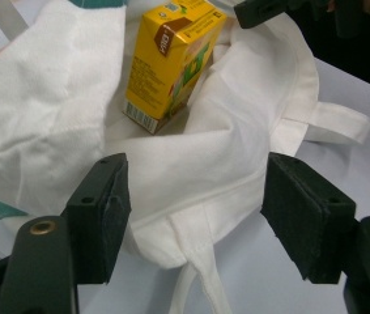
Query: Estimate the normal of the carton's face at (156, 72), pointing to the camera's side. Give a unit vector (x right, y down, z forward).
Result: (-0.51, 0.59, -0.63)
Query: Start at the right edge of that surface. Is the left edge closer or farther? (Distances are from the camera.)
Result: Farther.
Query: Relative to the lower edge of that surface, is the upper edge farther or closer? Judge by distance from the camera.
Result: Closer.
